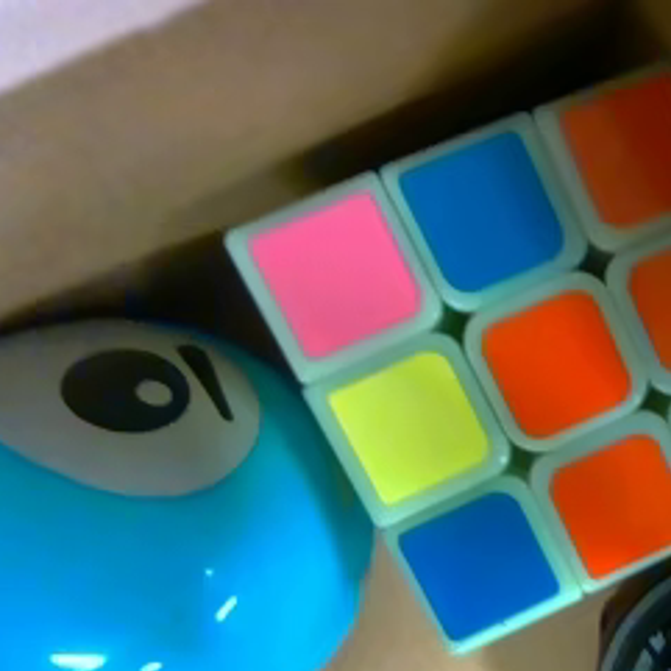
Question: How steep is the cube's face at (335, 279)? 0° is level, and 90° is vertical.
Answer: 3 degrees

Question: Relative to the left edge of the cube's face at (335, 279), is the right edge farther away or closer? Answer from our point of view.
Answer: Closer

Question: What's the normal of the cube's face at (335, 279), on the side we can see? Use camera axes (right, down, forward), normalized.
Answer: [-0.23, -0.06, -0.97]

